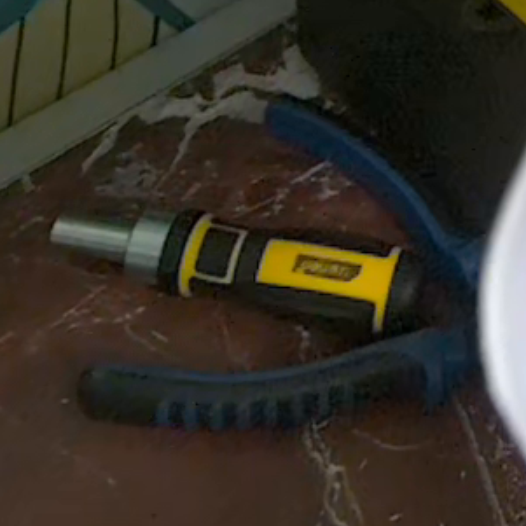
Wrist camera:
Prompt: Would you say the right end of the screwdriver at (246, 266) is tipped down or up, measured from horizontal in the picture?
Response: down

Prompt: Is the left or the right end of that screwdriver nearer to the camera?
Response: right

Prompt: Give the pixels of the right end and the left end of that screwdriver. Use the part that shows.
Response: (423, 304) and (52, 224)

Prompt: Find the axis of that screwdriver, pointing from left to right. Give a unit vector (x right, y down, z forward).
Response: (0.93, 0.24, -0.28)

